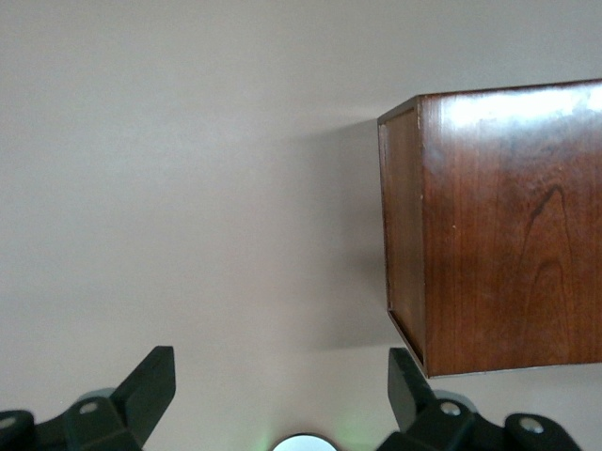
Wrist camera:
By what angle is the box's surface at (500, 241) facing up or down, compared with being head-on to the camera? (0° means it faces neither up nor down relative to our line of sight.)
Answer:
Down by 13 degrees.
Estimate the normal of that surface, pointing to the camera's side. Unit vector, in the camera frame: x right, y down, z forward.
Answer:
(0.00, 0.16, -0.99)
